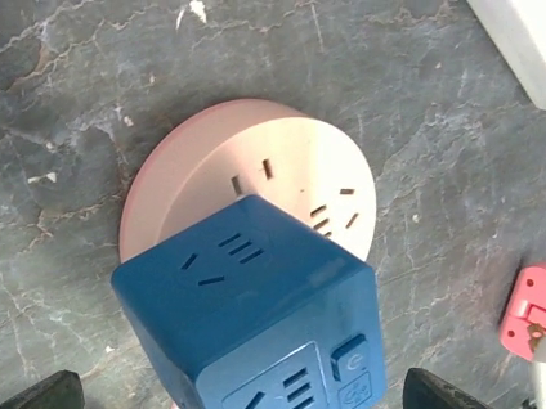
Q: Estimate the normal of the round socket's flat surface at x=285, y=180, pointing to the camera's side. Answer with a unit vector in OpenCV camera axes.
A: [0.56, 0.34, -0.76]
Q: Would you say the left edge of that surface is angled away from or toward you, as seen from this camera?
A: Toward.
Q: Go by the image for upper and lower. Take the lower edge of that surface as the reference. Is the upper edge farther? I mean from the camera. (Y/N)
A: N
